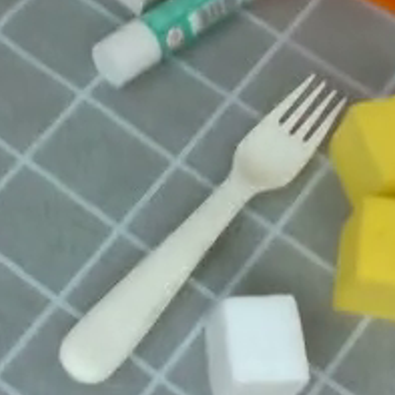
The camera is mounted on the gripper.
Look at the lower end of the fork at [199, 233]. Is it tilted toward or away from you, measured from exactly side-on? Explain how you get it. Ends: lower [71, 376]; upper [331, 87]
Axis, upper to lower (right, down, forward): (-0.59, 0.64, -0.49)
Result: toward me
